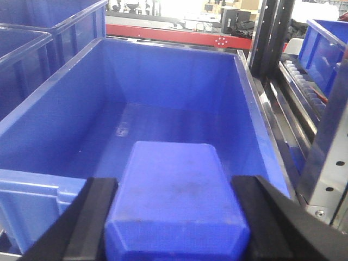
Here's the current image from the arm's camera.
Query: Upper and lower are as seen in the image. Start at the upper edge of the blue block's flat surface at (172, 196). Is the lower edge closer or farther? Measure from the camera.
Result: Closer
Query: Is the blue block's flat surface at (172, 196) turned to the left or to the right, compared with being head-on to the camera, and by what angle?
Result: To the right by 4 degrees
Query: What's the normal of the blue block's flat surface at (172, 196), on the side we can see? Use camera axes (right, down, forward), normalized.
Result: (0.05, -0.91, -0.41)
